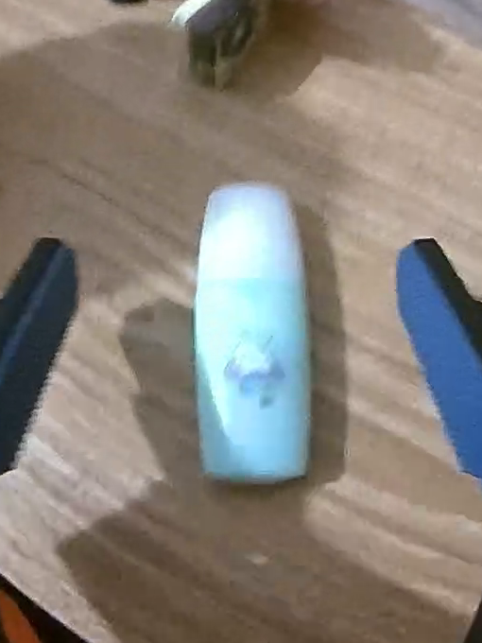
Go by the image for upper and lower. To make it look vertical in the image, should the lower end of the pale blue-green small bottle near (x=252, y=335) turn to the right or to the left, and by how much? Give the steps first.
Ends: lower (x=261, y=485); upper (x=242, y=183)
Result: turn it 4° left
